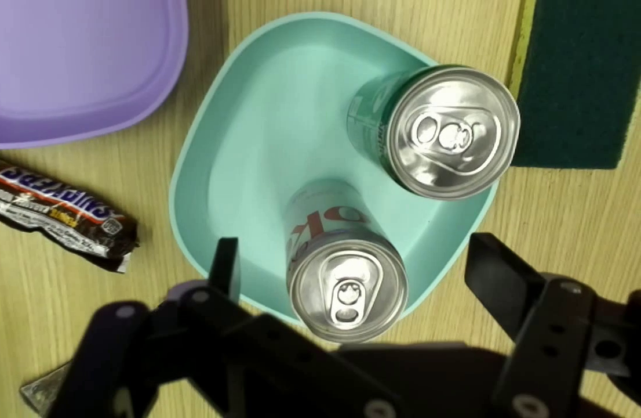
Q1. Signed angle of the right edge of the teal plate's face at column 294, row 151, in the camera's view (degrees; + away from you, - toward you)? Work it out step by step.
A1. Normal (right, down, forward): x=0.09, y=0.30, z=-0.95
Result: 2

